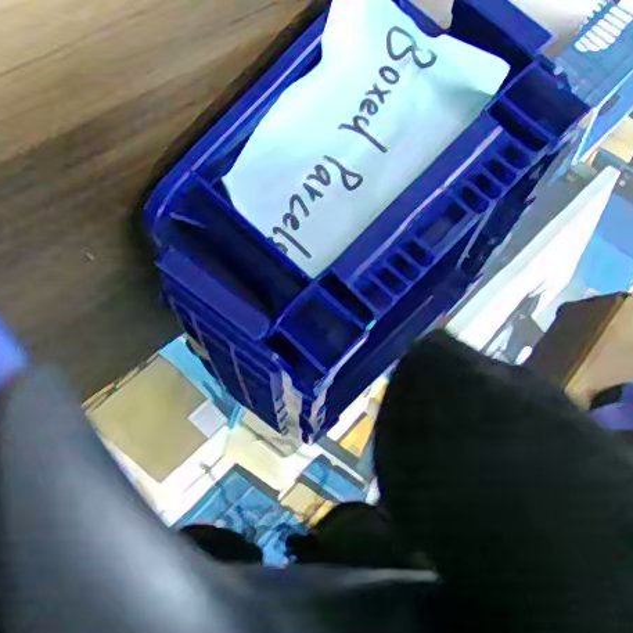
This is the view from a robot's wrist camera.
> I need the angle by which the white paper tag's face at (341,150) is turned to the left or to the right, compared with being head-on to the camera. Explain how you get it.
Normal (right, down, forward): x=0.11, y=-0.20, z=-0.97
Result: right by 8 degrees
